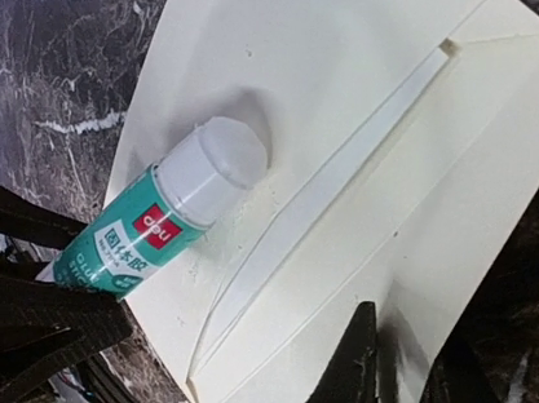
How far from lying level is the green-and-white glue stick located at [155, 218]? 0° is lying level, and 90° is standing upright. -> 33 degrees.
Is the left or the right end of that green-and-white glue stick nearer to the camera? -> The right end.
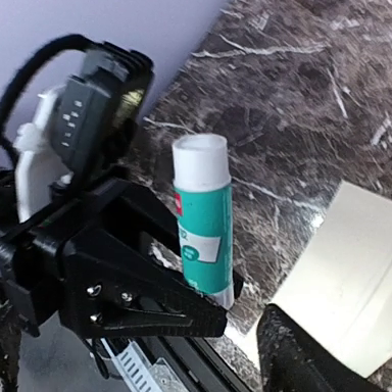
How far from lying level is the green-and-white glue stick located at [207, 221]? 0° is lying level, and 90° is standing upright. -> 45 degrees.
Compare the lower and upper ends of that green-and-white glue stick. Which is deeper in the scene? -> The lower end.
